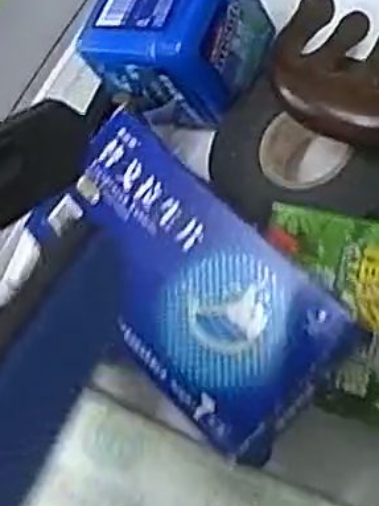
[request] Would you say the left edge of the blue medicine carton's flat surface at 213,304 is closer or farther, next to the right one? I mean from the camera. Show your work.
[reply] Normal (right, down, forward): (-0.45, -0.26, -0.86)
Result: Farther
